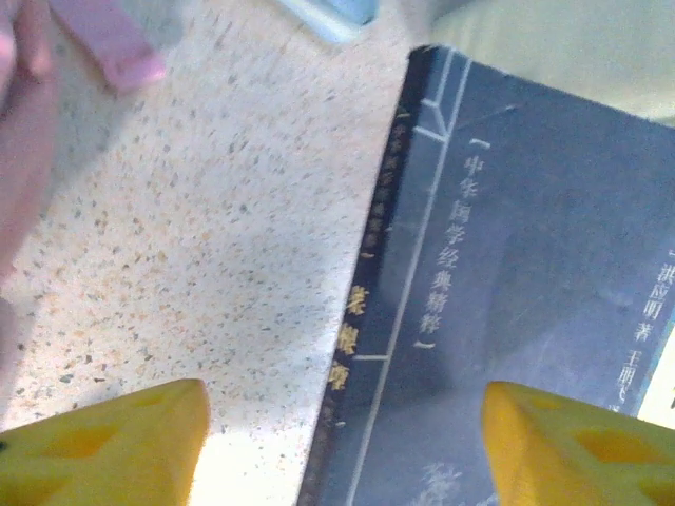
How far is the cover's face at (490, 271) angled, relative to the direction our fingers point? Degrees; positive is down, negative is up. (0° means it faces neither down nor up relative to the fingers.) -15
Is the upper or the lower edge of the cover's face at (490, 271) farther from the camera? Lower
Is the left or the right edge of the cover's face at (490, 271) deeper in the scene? Right
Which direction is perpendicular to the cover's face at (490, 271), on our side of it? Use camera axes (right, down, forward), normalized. x=0.27, y=0.20, z=-0.94
